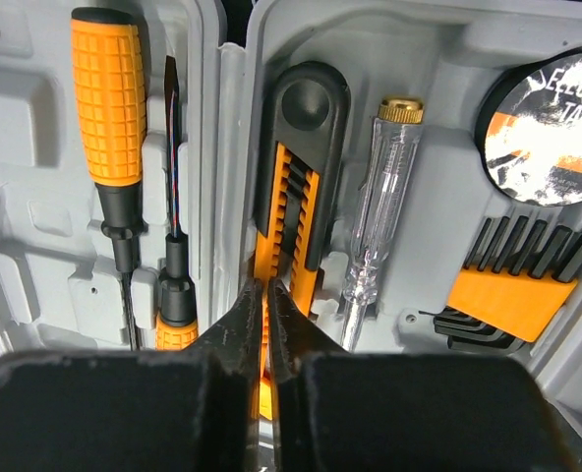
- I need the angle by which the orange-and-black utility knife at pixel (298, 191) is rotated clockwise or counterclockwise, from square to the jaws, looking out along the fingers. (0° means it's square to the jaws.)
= 5° clockwise
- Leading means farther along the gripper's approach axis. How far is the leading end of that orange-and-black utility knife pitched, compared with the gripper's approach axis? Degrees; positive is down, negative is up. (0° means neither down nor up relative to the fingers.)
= -71
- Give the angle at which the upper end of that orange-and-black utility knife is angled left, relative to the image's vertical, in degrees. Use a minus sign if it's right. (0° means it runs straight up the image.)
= -7
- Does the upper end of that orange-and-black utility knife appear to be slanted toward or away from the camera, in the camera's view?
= toward
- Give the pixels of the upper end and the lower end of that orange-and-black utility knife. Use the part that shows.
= (314, 62) and (283, 311)
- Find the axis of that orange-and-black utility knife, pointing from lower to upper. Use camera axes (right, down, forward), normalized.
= (0.10, -0.86, -0.49)
